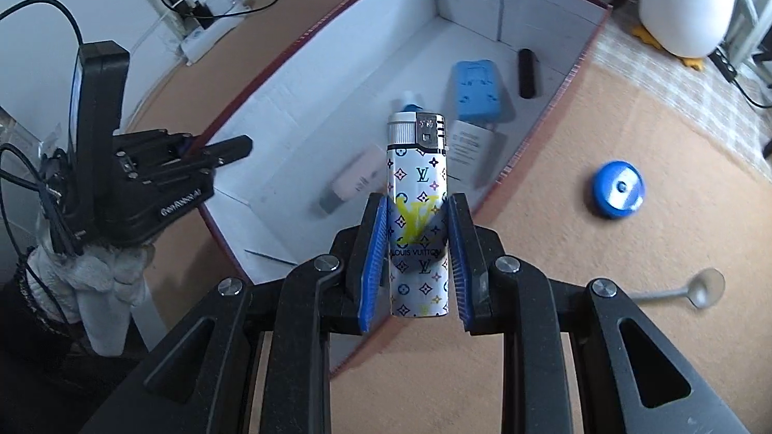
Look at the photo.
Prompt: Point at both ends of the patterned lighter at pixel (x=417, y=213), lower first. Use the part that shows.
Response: (x=419, y=316) and (x=414, y=110)

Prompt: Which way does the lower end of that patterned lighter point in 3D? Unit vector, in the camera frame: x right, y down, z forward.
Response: (0.02, 1.00, 0.08)

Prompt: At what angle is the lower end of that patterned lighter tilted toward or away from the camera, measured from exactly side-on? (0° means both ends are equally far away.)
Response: Away from the camera by 5°.

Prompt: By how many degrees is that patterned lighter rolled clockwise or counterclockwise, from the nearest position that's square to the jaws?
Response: Counterclockwise by 2°.

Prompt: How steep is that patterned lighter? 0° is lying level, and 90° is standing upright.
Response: 18°.

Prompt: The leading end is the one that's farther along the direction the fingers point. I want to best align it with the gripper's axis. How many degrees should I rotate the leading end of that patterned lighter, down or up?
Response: Turn it down by 62°.

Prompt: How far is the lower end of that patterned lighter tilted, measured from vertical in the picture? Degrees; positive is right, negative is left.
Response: 1

